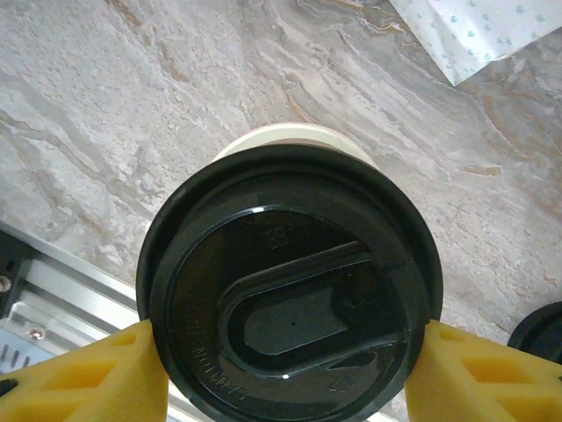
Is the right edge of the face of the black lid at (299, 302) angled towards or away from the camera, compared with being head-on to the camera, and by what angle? 4 degrees towards
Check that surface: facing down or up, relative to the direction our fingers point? Up
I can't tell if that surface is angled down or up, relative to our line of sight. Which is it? Down
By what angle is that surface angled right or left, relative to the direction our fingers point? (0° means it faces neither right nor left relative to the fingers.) 6 degrees left
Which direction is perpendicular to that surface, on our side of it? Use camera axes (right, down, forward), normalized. [-0.11, 0.19, -0.98]
